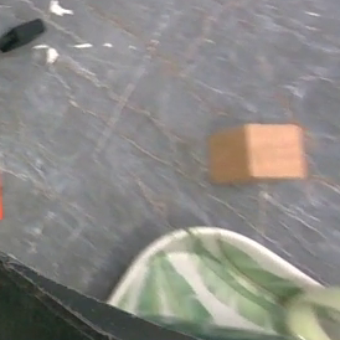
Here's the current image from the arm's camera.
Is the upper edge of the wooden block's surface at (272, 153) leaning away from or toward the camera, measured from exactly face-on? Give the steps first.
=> Normal (right, down, forward): (0.56, -0.14, -0.82)
Result: Away from the camera.
